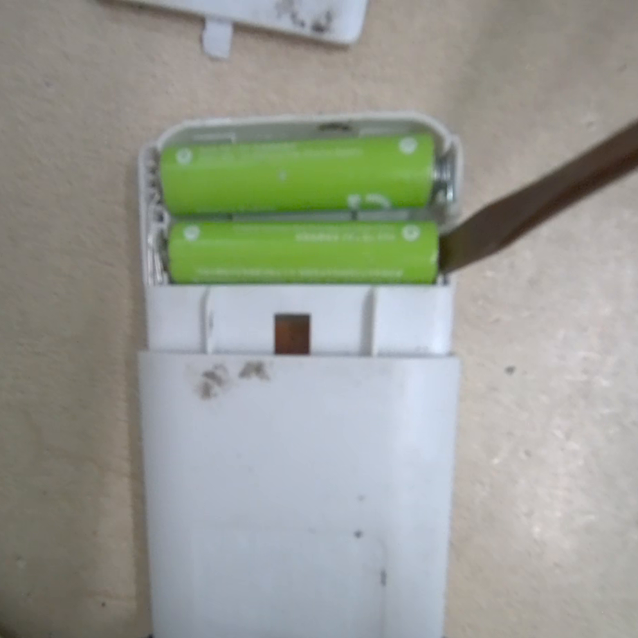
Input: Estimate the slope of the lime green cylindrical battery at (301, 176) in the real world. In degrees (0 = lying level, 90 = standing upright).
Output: 3°.
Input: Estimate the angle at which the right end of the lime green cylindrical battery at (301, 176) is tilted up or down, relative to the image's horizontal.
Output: 2° up.
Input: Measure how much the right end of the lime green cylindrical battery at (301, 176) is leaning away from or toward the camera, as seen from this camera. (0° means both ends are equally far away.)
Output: 6° toward.
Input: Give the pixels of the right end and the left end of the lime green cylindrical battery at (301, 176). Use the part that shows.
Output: (443, 171) and (160, 181)
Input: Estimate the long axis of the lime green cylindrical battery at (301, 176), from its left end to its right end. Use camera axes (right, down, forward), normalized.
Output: [1.00, 0.01, -0.06]
